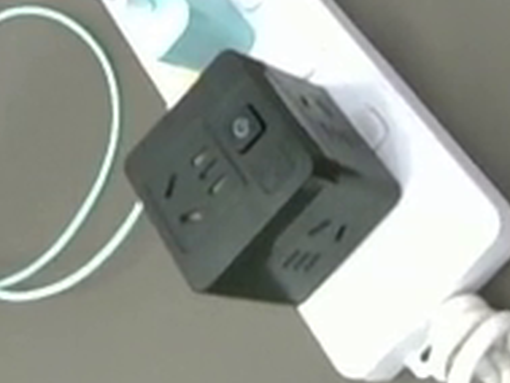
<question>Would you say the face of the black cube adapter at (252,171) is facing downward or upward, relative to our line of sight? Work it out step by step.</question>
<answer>Normal (right, down, forward): (-0.53, -0.12, -0.84)
Result: up</answer>
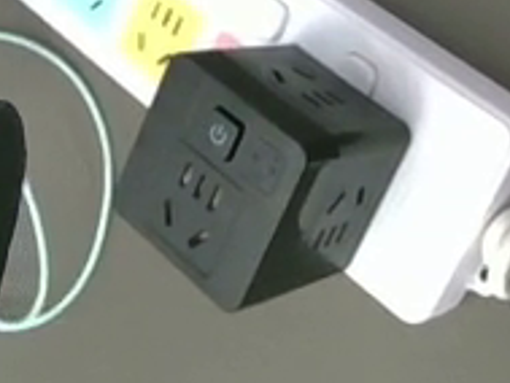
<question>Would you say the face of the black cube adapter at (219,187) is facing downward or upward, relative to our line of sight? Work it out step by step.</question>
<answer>Normal (right, down, forward): (-0.57, 0.17, -0.80)
Result: down</answer>
